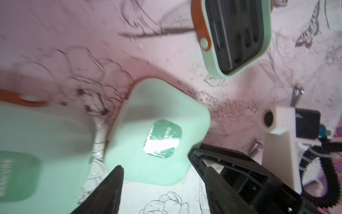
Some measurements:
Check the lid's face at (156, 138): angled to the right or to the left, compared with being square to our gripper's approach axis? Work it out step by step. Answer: Normal (right, down, forward): x=0.38, y=0.26, z=-0.89
Fingers: x=-0.04, y=-0.46, z=0.88
Result: Right.
